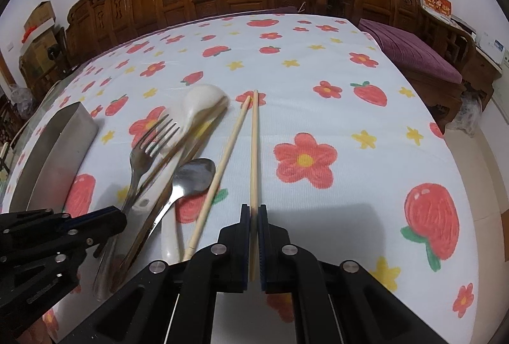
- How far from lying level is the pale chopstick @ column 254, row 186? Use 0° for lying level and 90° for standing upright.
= 2 deg
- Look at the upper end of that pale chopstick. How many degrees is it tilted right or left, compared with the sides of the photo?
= 0 deg
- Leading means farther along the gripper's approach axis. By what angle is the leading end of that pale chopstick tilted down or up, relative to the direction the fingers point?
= Up by 39 deg
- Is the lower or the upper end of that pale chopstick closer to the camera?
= Lower
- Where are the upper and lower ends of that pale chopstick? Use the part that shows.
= column 255, row 90 and column 253, row 281
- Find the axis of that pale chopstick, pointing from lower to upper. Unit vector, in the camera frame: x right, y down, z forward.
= [0.01, -0.84, 0.55]
